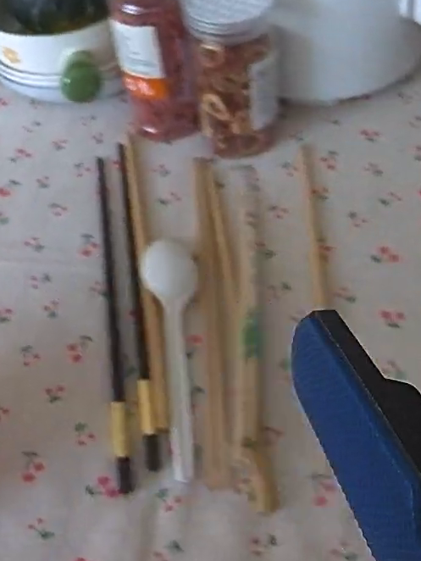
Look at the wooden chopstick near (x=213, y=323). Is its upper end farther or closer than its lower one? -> farther
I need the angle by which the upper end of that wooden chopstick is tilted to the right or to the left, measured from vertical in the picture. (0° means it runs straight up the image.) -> 1° left
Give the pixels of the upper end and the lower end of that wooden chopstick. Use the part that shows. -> (x=206, y=157) and (x=214, y=488)
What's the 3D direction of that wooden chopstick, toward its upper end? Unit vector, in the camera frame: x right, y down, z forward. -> [-0.04, -0.82, 0.57]
